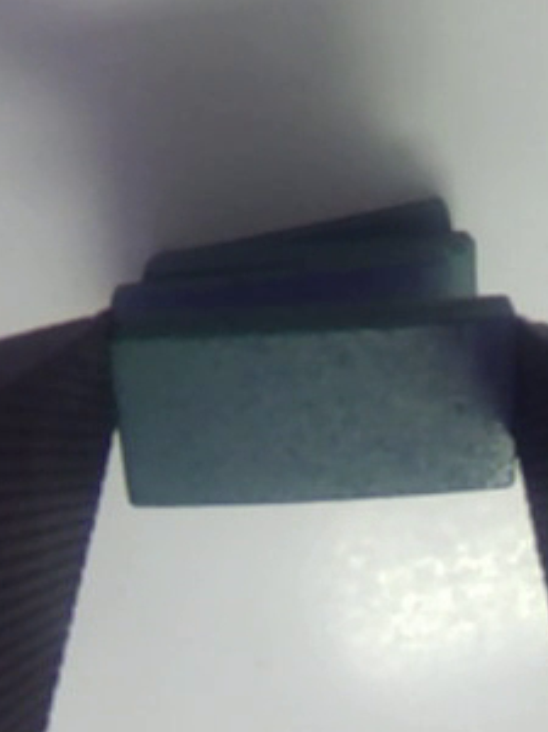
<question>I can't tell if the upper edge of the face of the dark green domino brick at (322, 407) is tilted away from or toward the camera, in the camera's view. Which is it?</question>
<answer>toward</answer>
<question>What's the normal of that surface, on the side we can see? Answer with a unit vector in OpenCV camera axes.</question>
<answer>[-0.02, 0.47, -0.88]</answer>
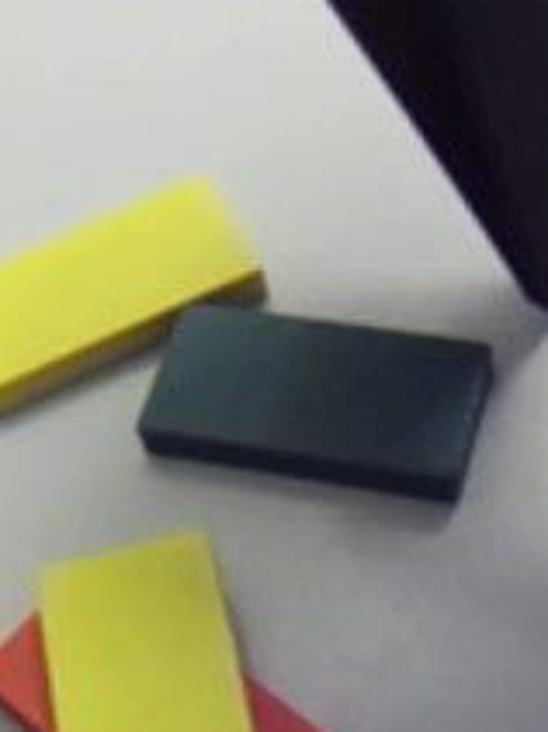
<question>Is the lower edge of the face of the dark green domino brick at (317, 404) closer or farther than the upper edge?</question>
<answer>closer</answer>
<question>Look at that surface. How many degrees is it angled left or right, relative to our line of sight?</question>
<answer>left by 9 degrees</answer>
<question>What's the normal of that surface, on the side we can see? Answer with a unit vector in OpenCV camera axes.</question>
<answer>[-0.15, -0.60, -0.79]</answer>
